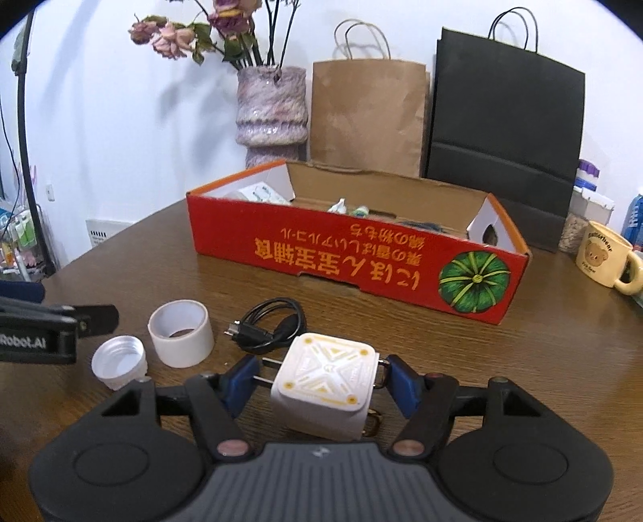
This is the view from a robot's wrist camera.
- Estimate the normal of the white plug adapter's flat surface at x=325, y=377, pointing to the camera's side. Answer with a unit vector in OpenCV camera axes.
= (0.01, -0.85, -0.52)
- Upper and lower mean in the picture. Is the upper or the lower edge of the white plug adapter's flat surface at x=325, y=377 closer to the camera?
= The lower edge.
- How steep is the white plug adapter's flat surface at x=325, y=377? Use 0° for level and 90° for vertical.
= 4 deg.
